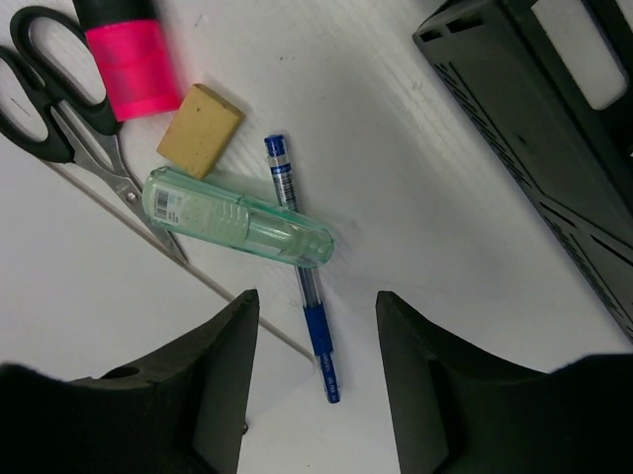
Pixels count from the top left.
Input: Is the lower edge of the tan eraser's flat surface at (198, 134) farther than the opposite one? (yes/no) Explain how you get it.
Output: Normal (right, down, forward): (-0.06, 0.38, -0.92)
Result: Yes.
